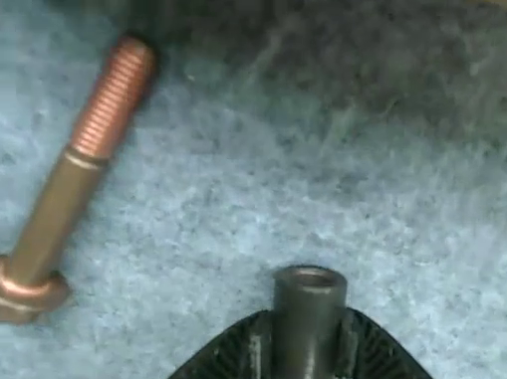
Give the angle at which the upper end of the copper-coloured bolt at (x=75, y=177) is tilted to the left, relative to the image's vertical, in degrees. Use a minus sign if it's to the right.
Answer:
-25
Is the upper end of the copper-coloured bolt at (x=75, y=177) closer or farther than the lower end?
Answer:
closer
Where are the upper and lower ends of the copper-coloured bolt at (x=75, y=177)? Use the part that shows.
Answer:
(x=140, y=41) and (x=8, y=322)
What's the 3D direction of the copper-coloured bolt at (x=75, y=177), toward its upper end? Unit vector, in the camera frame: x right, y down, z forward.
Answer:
x=0.50, y=-0.83, z=-0.26
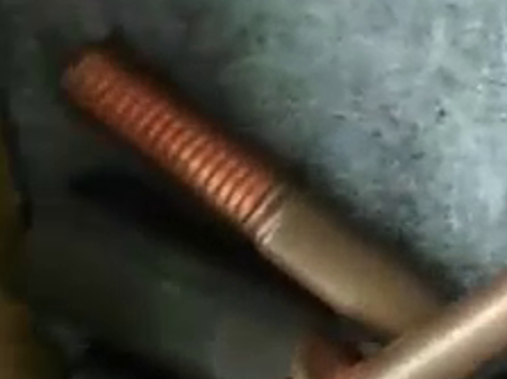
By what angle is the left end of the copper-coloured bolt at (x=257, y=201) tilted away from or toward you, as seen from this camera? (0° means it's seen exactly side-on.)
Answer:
2° away
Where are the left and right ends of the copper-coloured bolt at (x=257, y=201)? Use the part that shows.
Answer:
(x=74, y=60) and (x=421, y=327)
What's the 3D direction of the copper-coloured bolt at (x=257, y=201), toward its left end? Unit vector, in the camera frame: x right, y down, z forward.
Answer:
x=-0.76, y=-0.65, z=0.04
